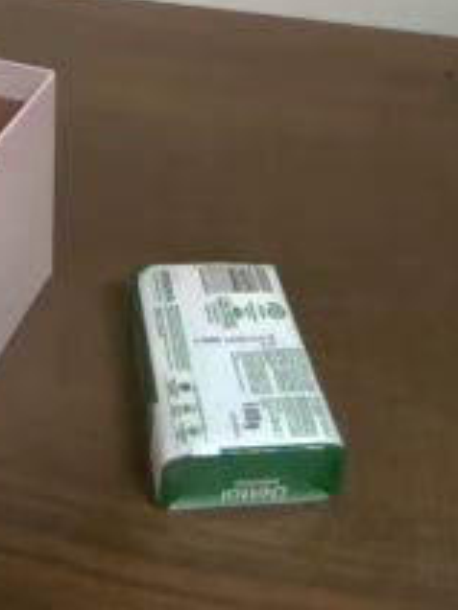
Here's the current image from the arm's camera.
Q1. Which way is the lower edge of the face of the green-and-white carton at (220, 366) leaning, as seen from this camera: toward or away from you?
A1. toward

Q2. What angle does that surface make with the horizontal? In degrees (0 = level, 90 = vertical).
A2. 2 deg

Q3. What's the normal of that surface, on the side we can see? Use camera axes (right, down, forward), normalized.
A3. [0.08, -0.74, -0.66]

